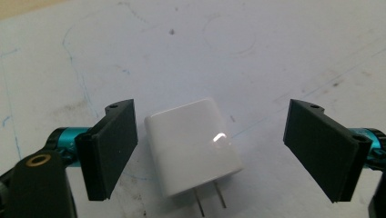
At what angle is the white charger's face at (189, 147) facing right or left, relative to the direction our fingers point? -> 1° right
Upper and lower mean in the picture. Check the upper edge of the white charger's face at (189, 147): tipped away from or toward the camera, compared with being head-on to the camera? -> Away
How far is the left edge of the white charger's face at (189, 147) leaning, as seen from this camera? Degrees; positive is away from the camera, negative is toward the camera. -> 0
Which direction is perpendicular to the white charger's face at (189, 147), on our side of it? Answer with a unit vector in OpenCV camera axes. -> (0.01, -0.44, -0.90)
